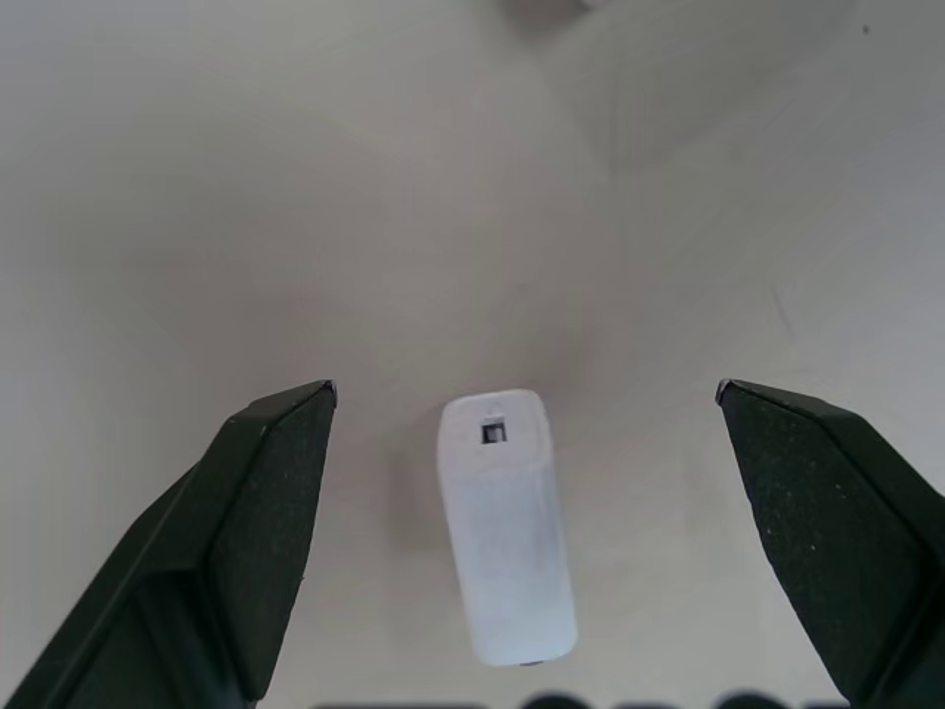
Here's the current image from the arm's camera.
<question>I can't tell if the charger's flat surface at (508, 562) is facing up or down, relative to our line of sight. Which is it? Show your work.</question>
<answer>Normal (right, down, forward): (0.00, 0.20, -0.98)
Result: Down.</answer>
